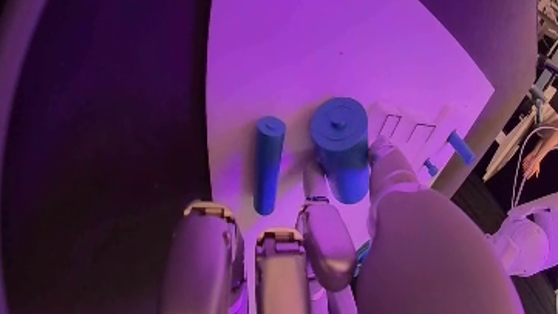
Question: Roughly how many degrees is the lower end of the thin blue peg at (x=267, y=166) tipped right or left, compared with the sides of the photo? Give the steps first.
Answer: Ends: lower (x=264, y=215); upper (x=272, y=116)
Result: Left by 5°.

